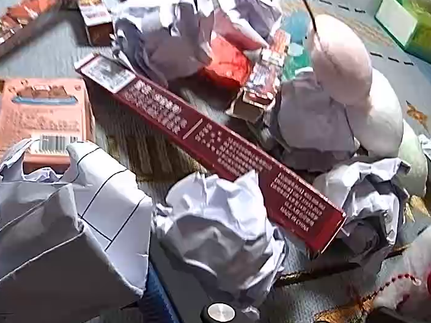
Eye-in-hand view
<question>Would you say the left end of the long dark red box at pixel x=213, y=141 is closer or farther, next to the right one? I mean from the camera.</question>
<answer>farther</answer>
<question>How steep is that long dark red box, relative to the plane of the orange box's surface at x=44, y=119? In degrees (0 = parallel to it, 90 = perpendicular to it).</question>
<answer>9°</answer>
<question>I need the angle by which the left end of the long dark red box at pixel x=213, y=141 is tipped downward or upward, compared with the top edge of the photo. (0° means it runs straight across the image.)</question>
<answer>up by 34°</answer>
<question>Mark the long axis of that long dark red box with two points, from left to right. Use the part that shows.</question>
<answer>x=80, y=58 and x=336, y=233</answer>
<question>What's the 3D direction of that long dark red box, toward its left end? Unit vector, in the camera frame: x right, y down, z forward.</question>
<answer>[-0.78, -0.53, 0.34]</answer>
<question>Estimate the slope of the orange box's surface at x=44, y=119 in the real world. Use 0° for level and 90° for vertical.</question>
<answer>2°</answer>
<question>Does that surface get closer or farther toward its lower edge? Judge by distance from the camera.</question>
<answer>closer</answer>
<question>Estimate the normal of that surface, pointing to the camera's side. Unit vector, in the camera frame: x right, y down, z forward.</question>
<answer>[0.33, -0.64, -0.69]</answer>
